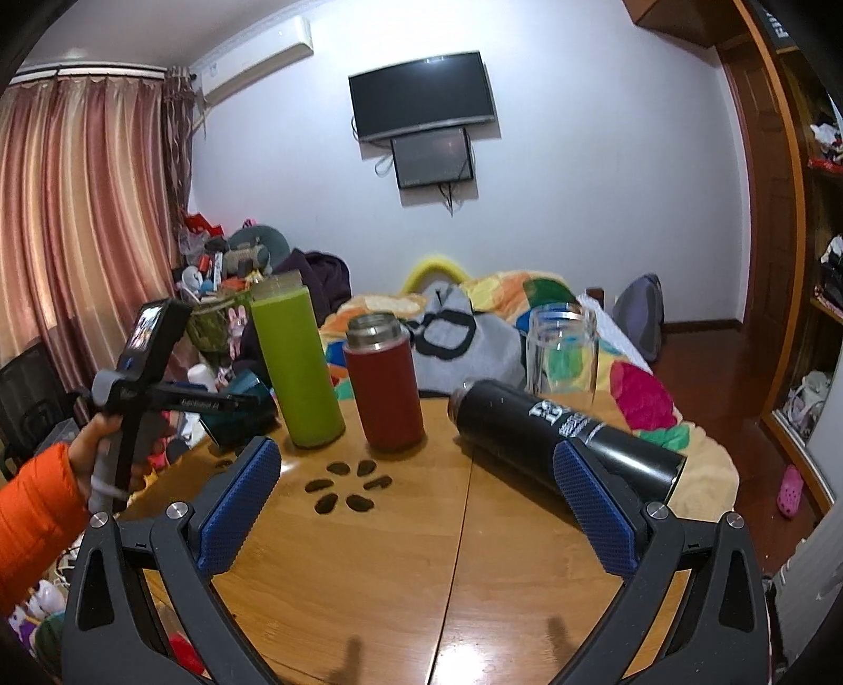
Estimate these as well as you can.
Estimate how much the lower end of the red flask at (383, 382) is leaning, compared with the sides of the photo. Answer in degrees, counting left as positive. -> -13
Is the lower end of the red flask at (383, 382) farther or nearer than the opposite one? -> farther
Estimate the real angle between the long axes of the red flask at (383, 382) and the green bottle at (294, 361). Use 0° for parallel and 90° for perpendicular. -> 1°
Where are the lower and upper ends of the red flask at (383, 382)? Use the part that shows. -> (399, 450) and (368, 313)
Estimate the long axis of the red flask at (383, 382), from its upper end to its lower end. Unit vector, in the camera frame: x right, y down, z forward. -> x=0.17, y=0.94, z=0.30
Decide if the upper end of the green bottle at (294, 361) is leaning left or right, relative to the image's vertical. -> left
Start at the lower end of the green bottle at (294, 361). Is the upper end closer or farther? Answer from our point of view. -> closer
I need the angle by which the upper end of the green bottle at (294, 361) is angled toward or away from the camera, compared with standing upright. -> away by 1°
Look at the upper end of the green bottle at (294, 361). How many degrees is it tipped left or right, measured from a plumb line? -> left by 2°
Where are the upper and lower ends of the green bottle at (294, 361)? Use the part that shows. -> (271, 276) and (323, 445)
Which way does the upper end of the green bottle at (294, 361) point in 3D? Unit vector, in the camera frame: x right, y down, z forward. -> x=-0.16, y=-0.93, z=-0.32
